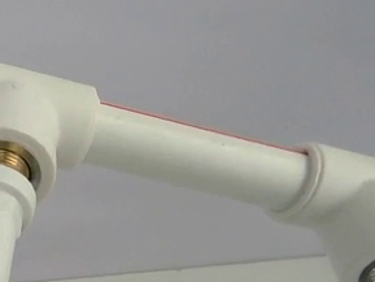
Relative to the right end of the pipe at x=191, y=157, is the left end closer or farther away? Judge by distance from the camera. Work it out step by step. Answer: Ends: left x=91, y=131; right x=303, y=187
Axis, right to left (right, down, forward): (-0.89, -0.28, -0.35)
Result: closer
